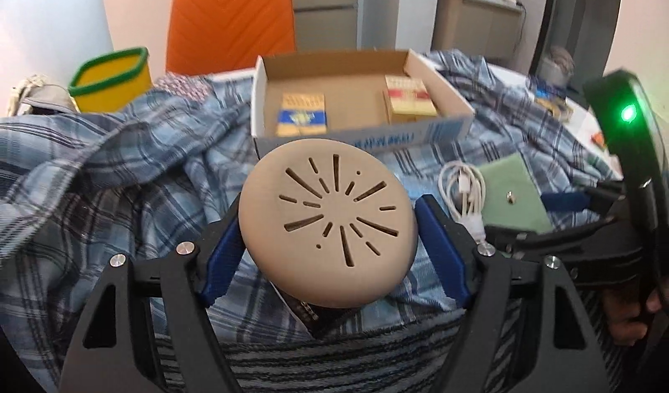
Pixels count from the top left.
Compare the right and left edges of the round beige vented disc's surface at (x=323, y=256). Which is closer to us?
the left edge

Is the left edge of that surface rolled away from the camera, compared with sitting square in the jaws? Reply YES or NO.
NO

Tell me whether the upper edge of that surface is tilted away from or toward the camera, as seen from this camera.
away from the camera

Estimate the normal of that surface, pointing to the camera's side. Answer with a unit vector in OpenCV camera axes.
[0.26, -0.55, -0.79]

